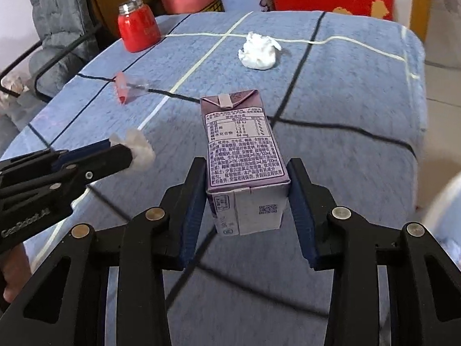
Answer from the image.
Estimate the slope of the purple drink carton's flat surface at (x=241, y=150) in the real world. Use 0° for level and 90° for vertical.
10 degrees.
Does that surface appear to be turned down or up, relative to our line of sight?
Up.
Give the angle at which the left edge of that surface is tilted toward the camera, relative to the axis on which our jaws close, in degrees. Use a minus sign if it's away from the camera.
-2
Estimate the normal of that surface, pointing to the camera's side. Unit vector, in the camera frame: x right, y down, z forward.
[-0.07, -0.57, -0.82]
